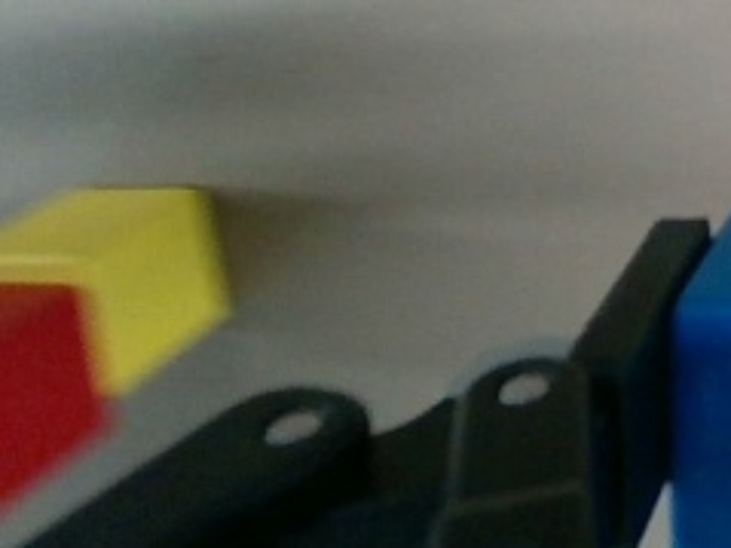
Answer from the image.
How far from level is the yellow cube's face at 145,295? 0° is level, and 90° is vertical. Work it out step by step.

Normal (right, down, forward): (0.81, 0.05, -0.58)
Up: (-0.51, 0.46, -0.73)
Result: 88°.

